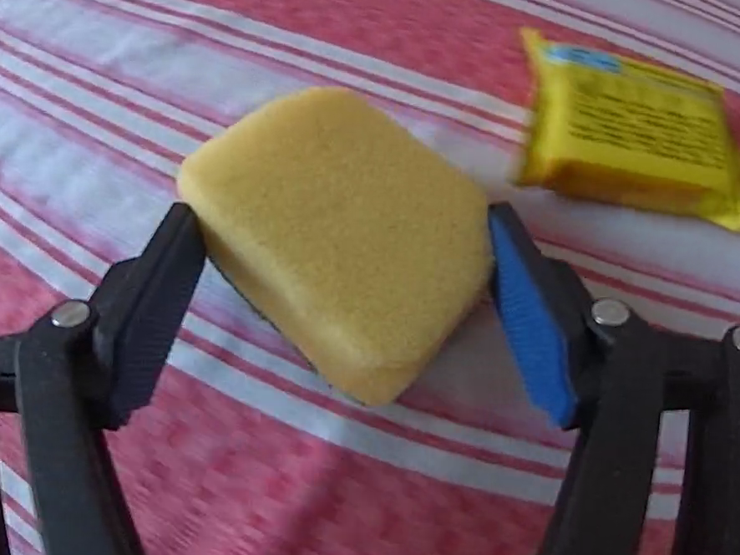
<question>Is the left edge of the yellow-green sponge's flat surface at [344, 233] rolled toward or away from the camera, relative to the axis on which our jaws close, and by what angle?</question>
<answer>toward by 6 degrees</answer>
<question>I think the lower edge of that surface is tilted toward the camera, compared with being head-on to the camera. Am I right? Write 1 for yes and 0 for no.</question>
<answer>1</answer>
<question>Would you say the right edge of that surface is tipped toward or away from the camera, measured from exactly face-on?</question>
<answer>away</answer>
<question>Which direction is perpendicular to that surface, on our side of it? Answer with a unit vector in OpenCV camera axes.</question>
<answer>[0.17, -0.32, -0.93]</answer>
